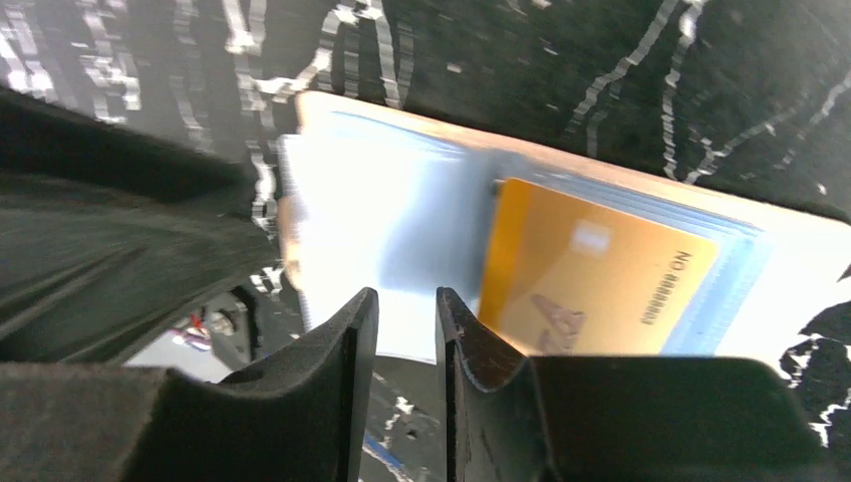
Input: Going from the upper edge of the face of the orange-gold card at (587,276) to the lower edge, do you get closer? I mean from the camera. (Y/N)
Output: N
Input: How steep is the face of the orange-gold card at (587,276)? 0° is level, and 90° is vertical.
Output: 3 deg
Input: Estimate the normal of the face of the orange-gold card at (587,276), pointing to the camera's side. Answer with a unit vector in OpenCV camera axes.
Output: x=-0.52, y=0.42, z=-0.74
